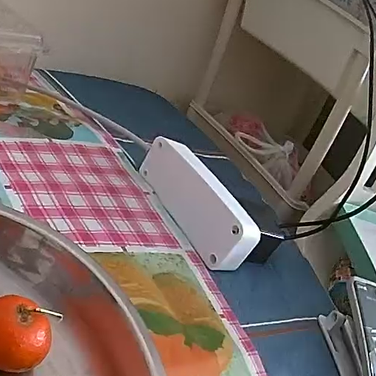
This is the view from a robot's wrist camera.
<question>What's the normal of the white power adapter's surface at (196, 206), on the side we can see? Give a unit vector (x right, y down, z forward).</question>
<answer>[-0.61, -0.13, -0.78]</answer>
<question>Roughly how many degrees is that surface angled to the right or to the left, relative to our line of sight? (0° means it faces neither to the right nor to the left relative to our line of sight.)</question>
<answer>37 degrees left</answer>
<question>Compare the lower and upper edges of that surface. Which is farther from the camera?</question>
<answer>upper</answer>
